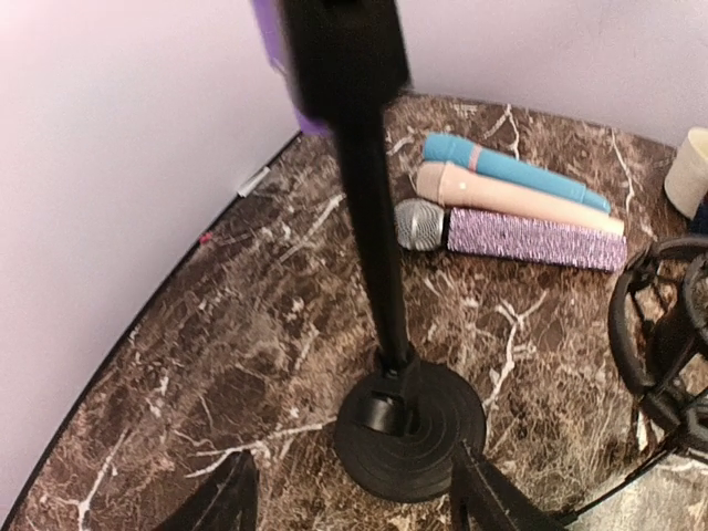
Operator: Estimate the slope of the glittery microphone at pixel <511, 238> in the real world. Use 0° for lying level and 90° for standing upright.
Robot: 4 deg.
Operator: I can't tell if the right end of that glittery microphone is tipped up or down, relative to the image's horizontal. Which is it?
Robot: Down.
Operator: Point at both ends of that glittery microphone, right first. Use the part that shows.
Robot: <626, 256> and <394, 223>
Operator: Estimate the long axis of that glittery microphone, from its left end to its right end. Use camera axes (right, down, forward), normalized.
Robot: (0.97, 0.13, -0.23)
